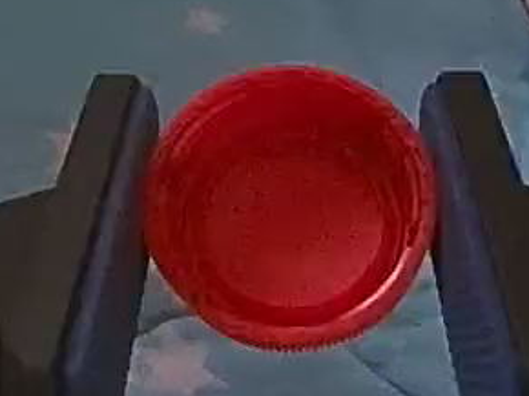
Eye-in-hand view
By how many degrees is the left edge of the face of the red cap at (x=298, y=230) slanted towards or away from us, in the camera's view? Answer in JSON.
{"direction": "towards", "degrees": 8}

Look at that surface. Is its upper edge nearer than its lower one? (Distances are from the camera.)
no

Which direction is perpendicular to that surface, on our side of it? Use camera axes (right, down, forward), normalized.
[0.10, -0.18, -0.98]

